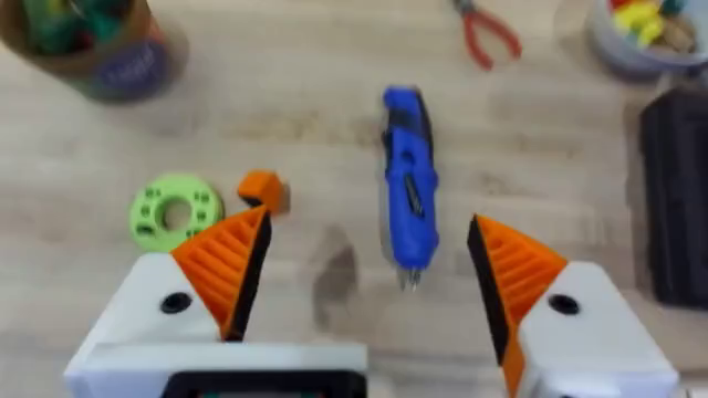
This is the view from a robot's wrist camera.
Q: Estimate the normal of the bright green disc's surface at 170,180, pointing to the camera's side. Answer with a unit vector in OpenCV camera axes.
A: (0.00, -0.26, -0.97)
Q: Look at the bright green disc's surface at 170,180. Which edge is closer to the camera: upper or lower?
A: the lower edge
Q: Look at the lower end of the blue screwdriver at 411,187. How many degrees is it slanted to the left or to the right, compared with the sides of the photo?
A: 3° to the right
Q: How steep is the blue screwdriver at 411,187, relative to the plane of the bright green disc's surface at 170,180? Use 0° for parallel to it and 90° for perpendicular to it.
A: 4°
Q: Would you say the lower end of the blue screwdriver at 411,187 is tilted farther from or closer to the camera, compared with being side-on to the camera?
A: closer to the camera
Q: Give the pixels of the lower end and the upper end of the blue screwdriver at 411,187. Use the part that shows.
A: 416,289 and 406,85
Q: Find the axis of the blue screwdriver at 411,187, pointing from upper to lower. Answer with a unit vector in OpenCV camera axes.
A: (0.00, 0.95, -0.32)
